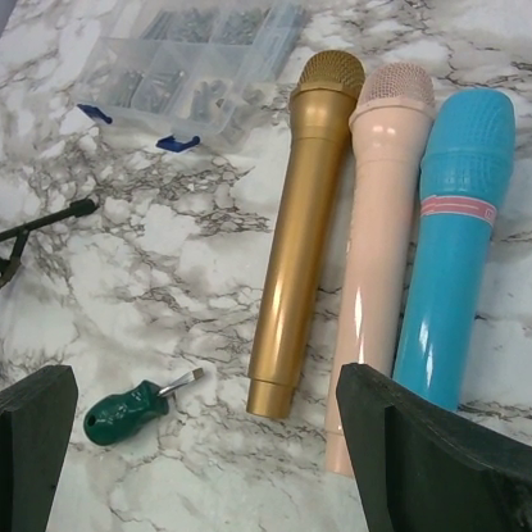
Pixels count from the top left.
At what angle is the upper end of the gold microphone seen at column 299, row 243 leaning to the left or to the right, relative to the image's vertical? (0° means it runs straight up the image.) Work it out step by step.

Ends: upper column 336, row 50; lower column 266, row 417
Result: 11° right

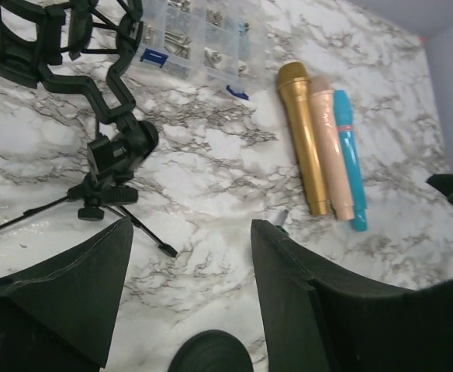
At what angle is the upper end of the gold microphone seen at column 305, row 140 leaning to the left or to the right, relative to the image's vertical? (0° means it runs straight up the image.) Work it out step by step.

Ends: upper column 288, row 63; lower column 321, row 214
Result: 12° left

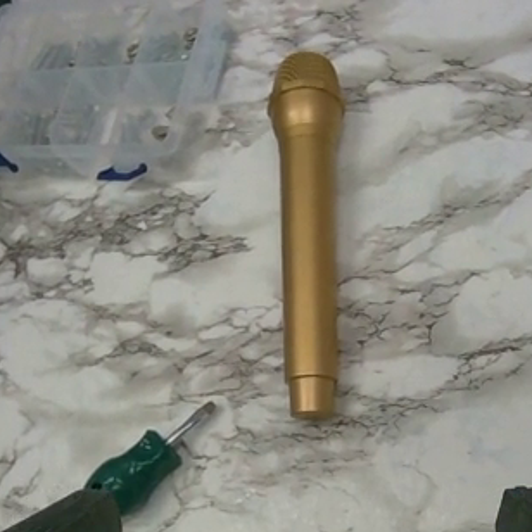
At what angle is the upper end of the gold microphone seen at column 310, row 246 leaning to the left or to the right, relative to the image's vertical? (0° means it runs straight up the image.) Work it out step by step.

Ends: upper column 307, row 52; lower column 313, row 419
Result: 1° left

